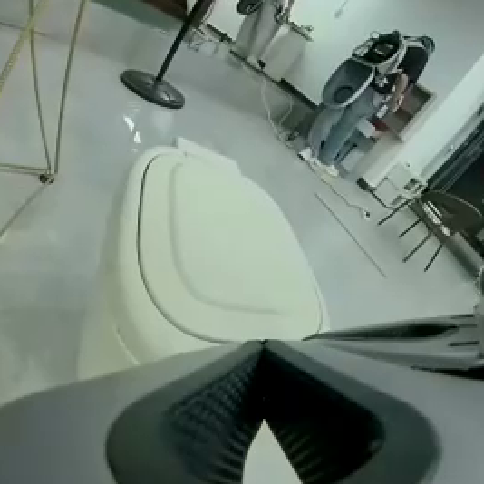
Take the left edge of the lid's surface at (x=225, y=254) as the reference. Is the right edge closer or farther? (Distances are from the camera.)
farther

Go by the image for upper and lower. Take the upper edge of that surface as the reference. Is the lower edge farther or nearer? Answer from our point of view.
nearer

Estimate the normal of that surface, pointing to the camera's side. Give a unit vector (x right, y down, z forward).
x=0.55, y=-0.60, z=-0.58

